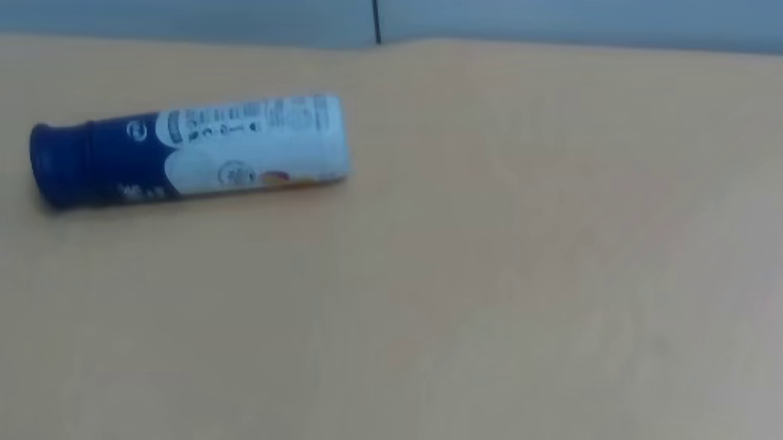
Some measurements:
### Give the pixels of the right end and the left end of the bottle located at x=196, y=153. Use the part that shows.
x=346, y=136 and x=34, y=172

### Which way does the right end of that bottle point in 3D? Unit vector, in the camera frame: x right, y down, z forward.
x=0.99, y=-0.14, z=0.02

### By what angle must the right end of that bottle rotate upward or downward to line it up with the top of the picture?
turn it 7 degrees down

